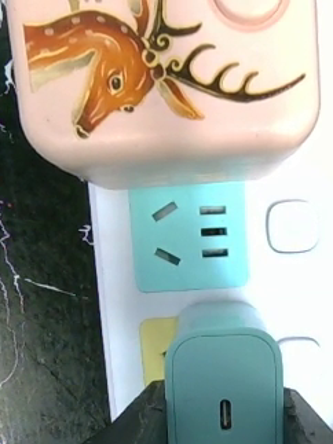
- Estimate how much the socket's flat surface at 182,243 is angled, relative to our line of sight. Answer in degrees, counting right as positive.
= -2
